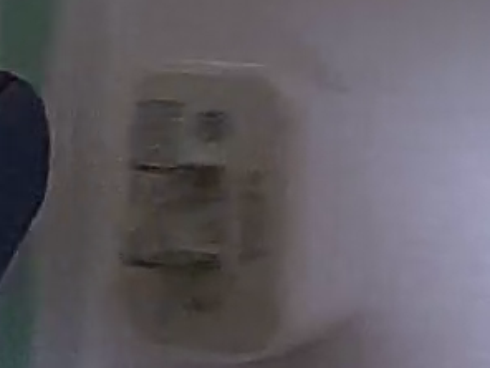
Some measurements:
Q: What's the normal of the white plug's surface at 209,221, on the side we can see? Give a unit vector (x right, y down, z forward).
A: (-0.35, 0.02, -0.94)
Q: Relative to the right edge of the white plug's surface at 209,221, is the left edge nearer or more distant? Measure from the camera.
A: more distant
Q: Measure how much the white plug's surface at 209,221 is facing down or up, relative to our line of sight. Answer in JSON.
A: {"direction": "down", "degrees": 3}
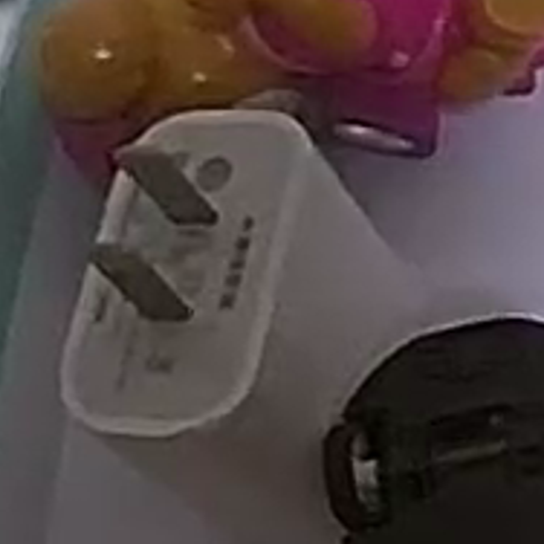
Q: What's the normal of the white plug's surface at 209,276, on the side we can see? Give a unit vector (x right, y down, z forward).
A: (-0.42, -0.46, -0.78)
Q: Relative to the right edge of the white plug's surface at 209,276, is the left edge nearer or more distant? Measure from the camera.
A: more distant
